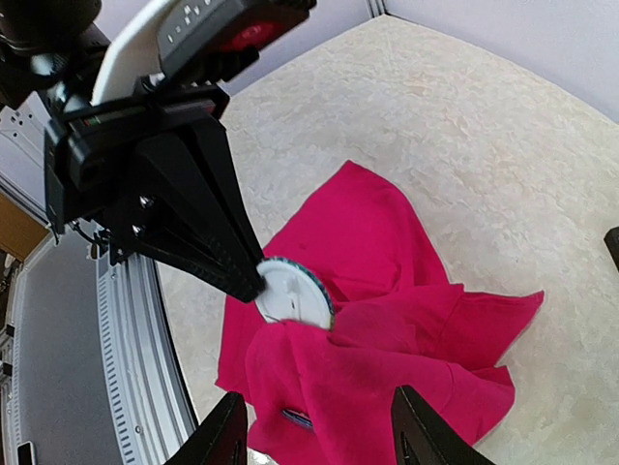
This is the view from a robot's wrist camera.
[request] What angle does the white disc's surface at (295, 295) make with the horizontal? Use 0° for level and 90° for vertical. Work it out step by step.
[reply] Normal (right, down, forward): (-0.52, 0.40, -0.75)
Up: (-0.34, -0.52, -0.79)
Result: 56°.
